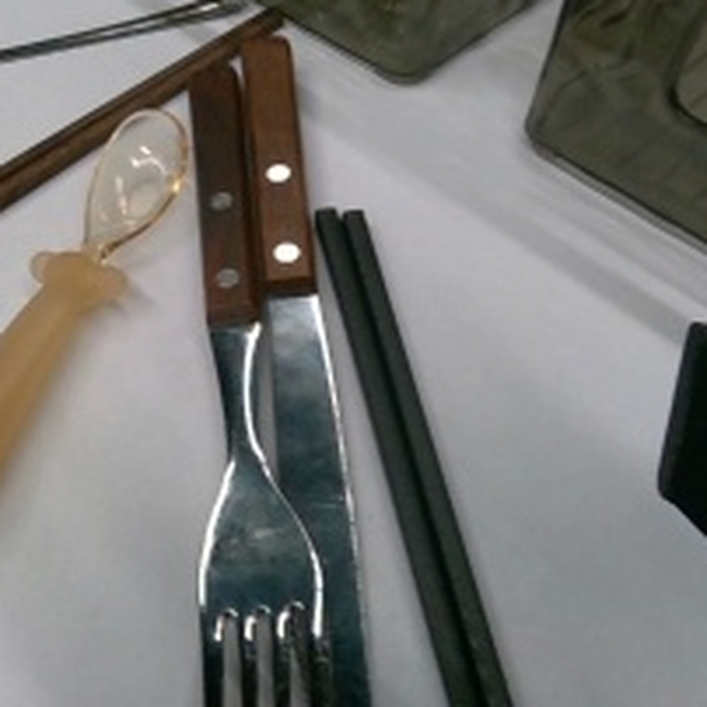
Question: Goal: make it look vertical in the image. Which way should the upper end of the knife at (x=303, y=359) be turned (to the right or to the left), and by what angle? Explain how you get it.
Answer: Ends: upper (x=258, y=40); lower (x=351, y=706)
Result: turn it 8° to the right

